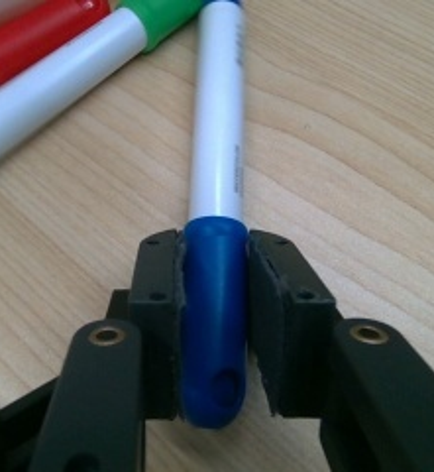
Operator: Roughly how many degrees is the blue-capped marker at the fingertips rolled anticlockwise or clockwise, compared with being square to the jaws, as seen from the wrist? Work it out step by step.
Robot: Ends: upper [217, 1]; lower [213, 428]
Axis, lower to upper (right, down, forward): x=0.01, y=-0.92, z=0.40
Fingers: x=-0.09, y=-0.31, z=0.95
Result: Clockwise by 3°
